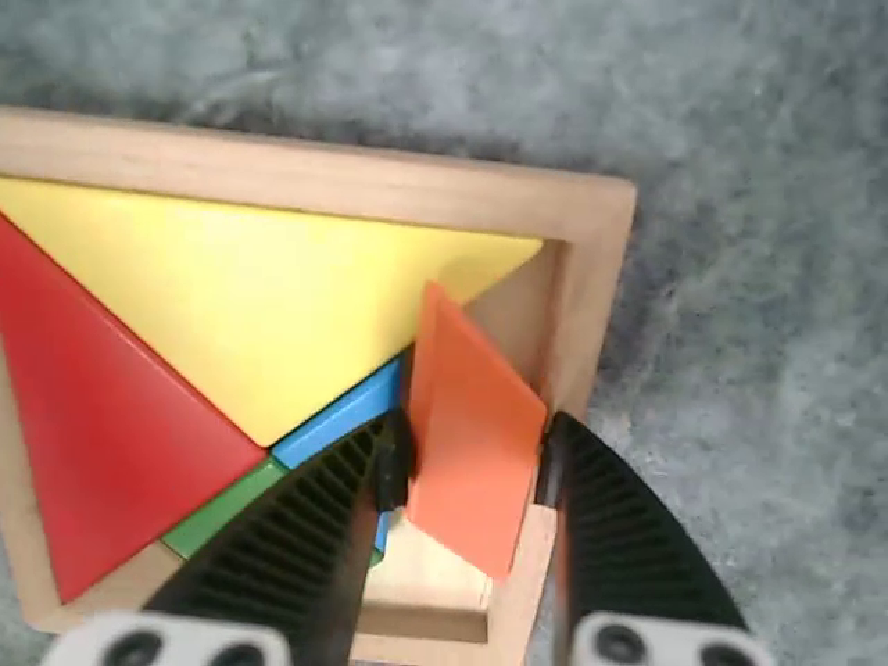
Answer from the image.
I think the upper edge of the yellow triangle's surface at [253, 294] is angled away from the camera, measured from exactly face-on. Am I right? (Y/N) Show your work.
Normal (right, down, forward): [-0.03, 0.50, -0.87]
Result: N
